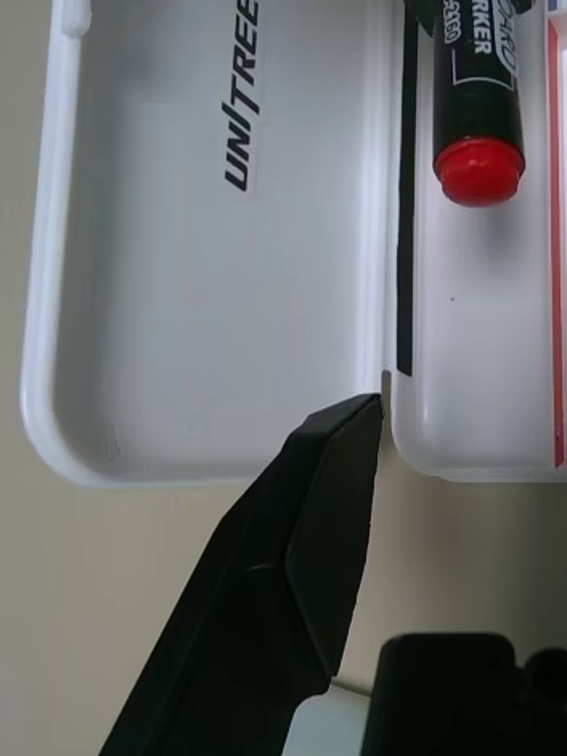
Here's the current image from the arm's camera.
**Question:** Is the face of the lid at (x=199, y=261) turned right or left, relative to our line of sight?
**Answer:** right

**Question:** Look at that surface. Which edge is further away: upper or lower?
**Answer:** the upper edge

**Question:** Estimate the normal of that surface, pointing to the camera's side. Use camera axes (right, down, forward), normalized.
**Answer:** x=0.67, y=-0.12, z=-0.73

